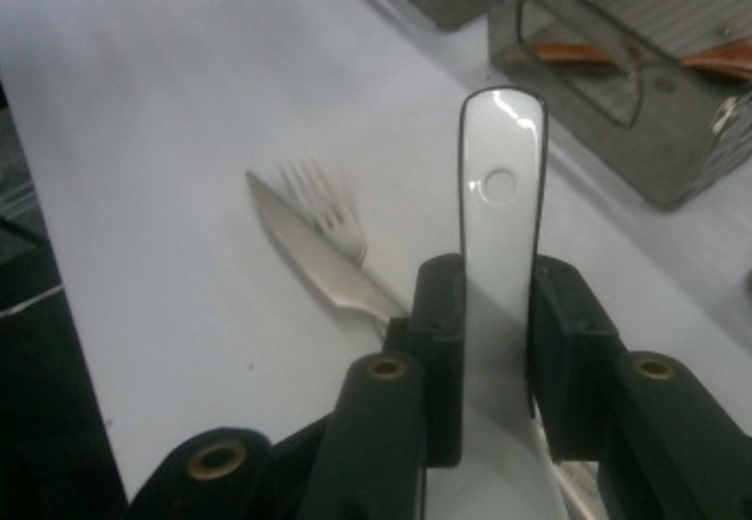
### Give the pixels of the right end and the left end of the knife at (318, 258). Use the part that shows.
(394, 328) and (237, 182)

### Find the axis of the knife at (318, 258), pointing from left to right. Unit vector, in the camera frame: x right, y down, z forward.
[0.63, 0.55, -0.55]

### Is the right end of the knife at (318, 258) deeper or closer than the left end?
closer

